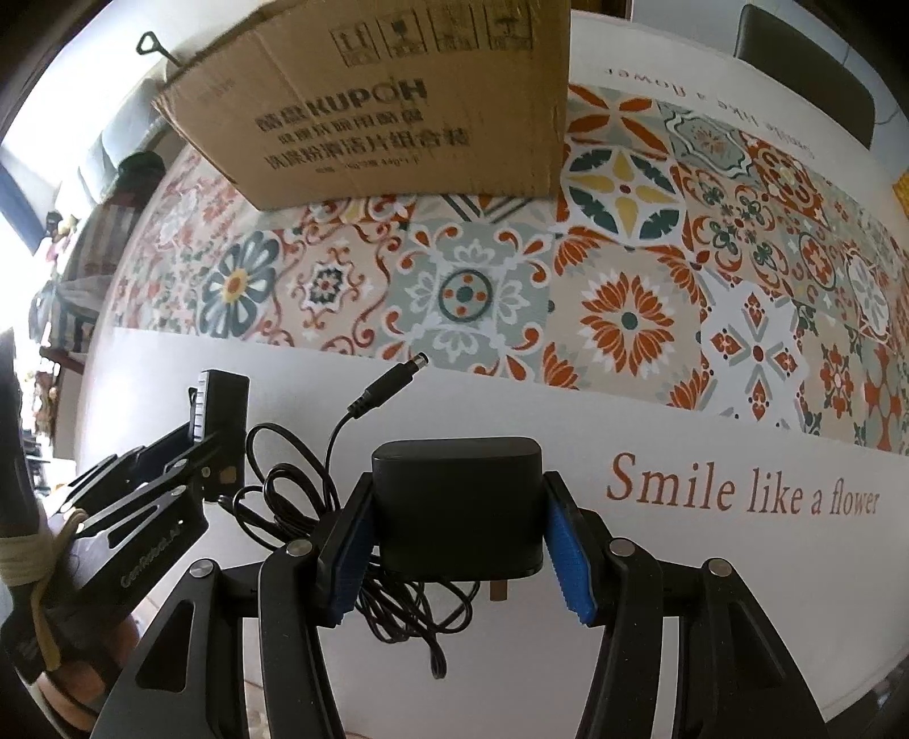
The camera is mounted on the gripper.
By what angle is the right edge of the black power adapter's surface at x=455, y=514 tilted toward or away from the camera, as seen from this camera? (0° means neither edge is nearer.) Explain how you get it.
Normal (right, down, forward): x=-0.07, y=-0.20, z=-0.98
Result: 4° toward.
